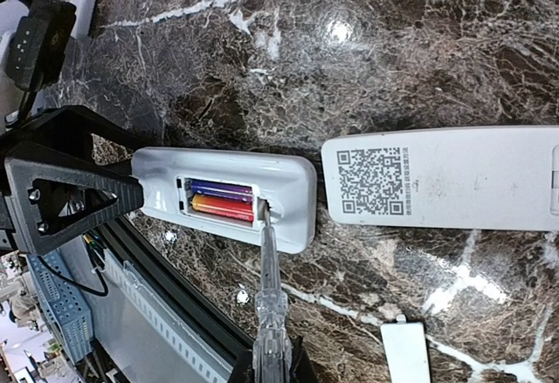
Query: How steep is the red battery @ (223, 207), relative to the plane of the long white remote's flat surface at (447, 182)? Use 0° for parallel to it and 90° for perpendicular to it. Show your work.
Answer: Ends: left (191, 201); right (254, 213)
Axis, right to left (right, down, forward): (-0.90, -0.13, 0.41)
Other normal: (-0.56, 0.23, -0.80)
Result: 8°.
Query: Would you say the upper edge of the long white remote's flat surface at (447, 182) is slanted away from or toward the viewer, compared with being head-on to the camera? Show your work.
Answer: Normal (right, down, forward): (-0.56, 0.23, -0.80)
Result: Toward the viewer.
